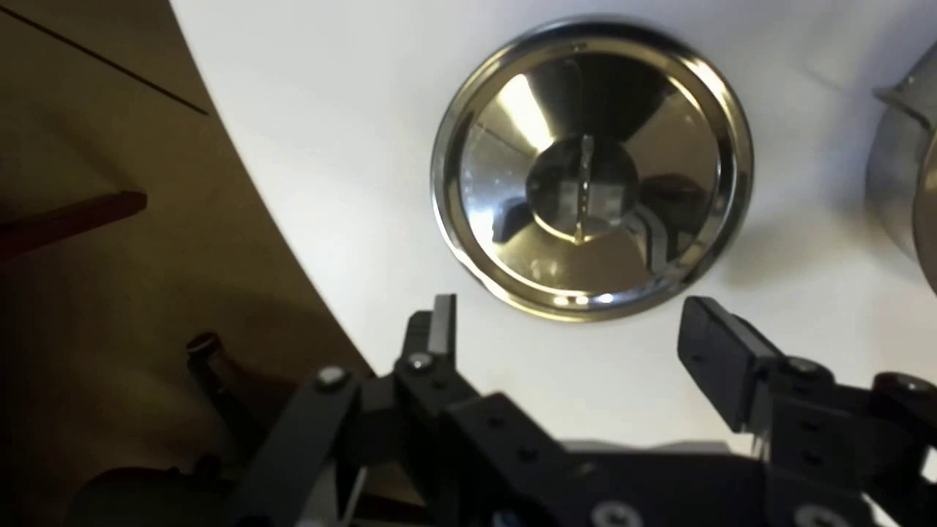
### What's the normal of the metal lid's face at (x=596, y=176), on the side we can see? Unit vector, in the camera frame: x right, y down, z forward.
[-0.19, 0.42, -0.89]

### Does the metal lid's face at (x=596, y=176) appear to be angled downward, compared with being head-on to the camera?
yes

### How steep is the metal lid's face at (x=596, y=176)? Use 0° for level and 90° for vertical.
1 deg

